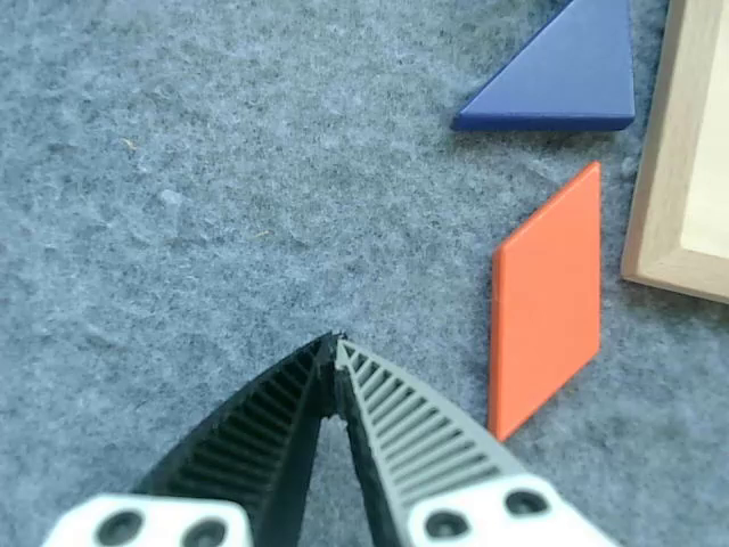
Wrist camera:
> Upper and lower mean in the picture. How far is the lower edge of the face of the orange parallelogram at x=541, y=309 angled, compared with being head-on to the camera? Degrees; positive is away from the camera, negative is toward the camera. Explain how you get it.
Normal (right, down, forward): [0.03, -0.07, -1.00]
Result: 0
